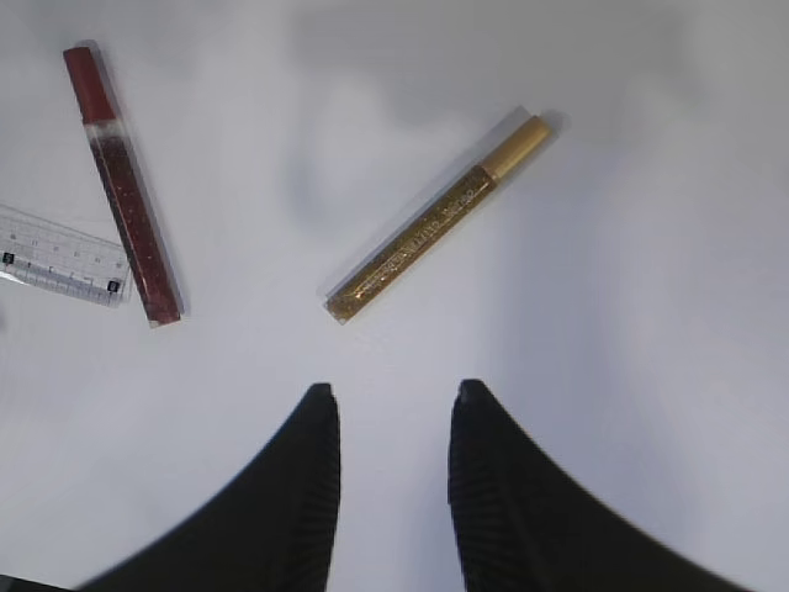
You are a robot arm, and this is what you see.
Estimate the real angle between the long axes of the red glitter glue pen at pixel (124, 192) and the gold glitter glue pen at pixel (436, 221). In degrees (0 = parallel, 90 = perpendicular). 61°
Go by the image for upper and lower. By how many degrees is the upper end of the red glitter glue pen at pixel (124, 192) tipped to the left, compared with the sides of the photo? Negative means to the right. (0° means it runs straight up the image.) 18
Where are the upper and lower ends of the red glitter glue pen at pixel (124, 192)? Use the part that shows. (78, 47) and (166, 324)
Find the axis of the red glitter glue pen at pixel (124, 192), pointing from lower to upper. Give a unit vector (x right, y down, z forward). (-0.23, -0.95, -0.20)
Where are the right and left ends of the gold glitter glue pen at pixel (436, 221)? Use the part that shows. (545, 122) and (332, 315)
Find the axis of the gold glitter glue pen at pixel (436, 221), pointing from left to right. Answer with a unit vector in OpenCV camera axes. (0.73, -0.65, -0.21)
